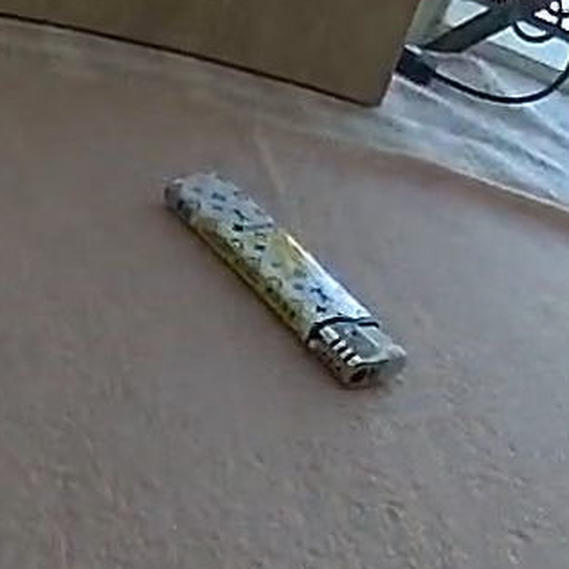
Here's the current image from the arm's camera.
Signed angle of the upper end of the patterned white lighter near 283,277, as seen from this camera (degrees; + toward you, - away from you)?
-30
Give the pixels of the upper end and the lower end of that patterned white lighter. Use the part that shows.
179,172 and 384,385
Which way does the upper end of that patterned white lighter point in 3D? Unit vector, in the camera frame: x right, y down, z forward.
(-0.60, -0.64, 0.49)
